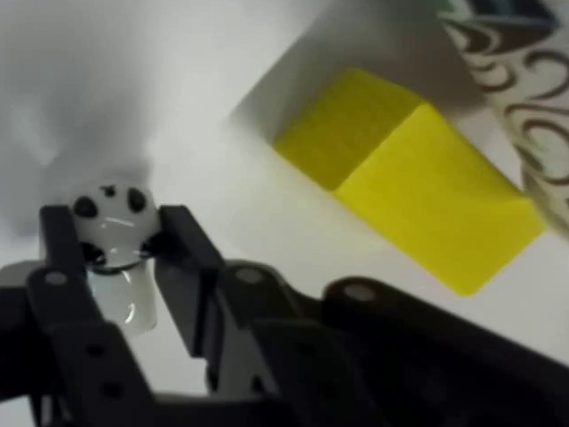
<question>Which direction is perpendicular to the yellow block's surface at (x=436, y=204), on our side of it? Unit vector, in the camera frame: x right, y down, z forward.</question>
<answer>[0.44, 0.51, -0.74]</answer>
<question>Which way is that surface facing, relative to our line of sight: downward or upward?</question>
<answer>down</answer>
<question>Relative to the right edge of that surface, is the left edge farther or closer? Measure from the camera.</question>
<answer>closer</answer>
